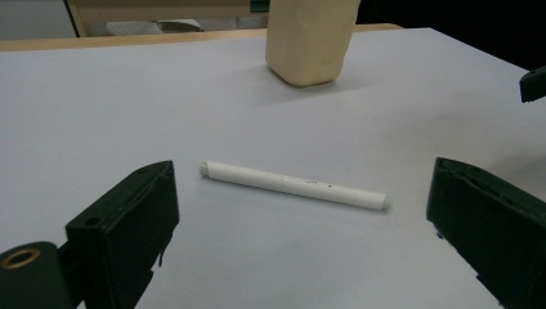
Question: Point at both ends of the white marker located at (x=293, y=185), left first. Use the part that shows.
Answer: (x=200, y=168) and (x=392, y=203)

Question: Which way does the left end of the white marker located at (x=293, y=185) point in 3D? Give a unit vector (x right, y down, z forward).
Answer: (-0.98, -0.18, 0.03)

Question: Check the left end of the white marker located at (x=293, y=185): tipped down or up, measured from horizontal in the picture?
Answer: up

